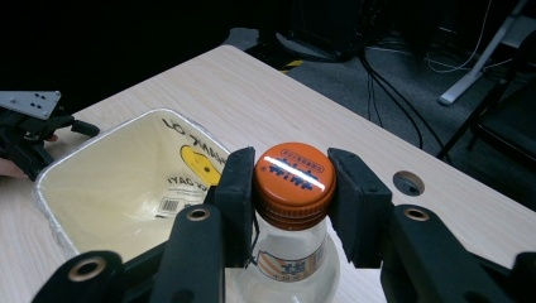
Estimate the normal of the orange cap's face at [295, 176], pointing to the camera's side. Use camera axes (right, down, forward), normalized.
x=0.02, y=-0.72, z=-0.69

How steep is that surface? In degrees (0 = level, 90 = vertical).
6 degrees

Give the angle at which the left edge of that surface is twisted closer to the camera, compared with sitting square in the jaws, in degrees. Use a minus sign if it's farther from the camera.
0

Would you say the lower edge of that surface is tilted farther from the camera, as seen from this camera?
no

